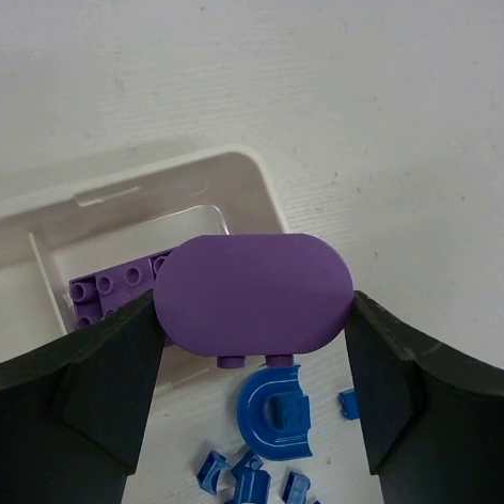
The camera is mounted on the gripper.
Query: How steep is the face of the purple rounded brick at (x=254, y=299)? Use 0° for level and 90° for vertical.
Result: 16°
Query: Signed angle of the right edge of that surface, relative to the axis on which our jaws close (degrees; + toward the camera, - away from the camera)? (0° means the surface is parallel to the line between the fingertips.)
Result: -2
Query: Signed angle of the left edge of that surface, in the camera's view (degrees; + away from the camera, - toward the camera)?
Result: 1
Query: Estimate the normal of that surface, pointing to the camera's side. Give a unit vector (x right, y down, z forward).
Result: x=-0.02, y=-0.06, z=-1.00
